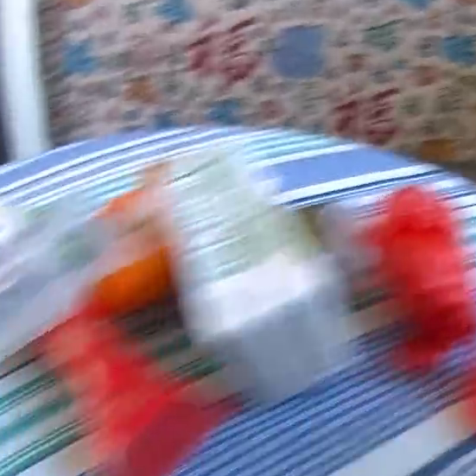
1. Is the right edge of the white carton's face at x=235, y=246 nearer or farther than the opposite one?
nearer
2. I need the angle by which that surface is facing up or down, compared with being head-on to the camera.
up by 48°
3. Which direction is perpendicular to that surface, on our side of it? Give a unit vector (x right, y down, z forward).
x=-0.29, y=-0.72, z=-0.64
